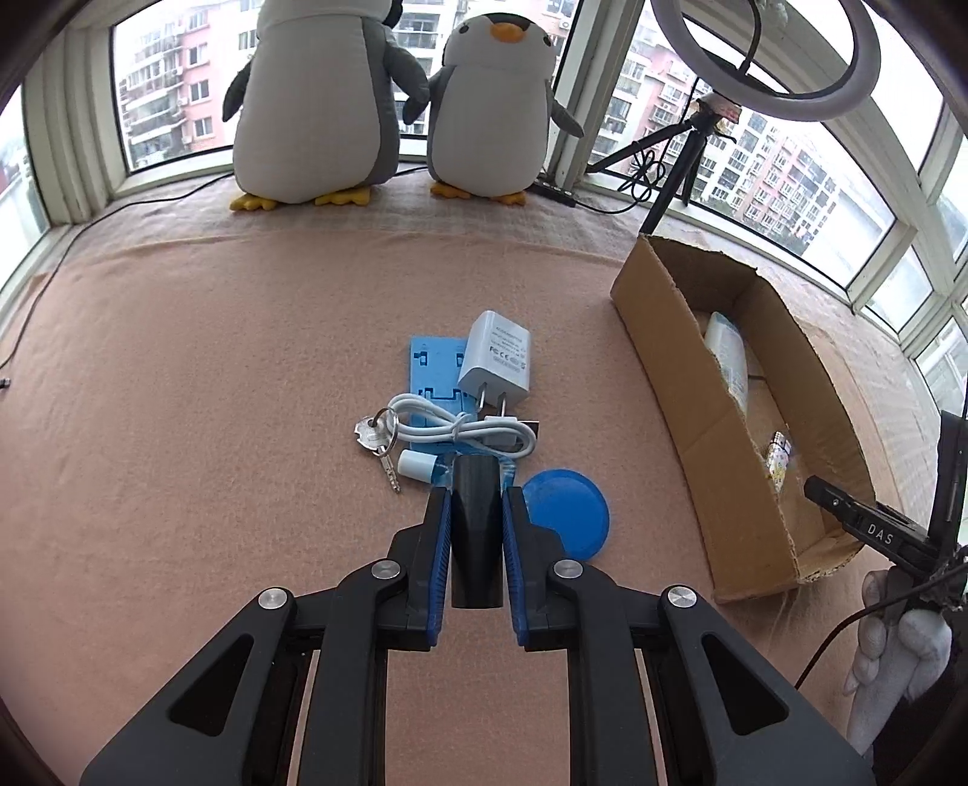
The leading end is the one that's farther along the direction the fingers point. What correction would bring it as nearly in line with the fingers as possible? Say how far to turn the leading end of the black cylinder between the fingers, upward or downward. Turn it 51° down.
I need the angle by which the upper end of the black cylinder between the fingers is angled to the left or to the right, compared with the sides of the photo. 1° left.
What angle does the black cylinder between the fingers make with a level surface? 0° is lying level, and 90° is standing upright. 9°.
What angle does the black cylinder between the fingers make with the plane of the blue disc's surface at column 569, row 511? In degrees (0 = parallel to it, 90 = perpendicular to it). 9°.
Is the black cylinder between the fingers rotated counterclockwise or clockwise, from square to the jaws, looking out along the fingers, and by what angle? 2° CCW.
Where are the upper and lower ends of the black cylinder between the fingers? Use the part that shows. column 474, row 455 and column 478, row 608
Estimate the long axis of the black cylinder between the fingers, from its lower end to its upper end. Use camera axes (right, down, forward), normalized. x=-0.03, y=-0.91, z=0.42
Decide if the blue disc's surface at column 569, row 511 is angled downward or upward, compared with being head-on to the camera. Up.
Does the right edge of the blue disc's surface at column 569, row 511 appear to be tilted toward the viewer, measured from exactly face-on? Nope.
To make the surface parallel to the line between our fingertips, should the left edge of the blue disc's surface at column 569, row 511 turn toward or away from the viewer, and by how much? Turn it 8° away from the viewer.
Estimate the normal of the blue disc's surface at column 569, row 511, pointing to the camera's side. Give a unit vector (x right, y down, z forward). x=0.17, y=-0.56, z=-0.81
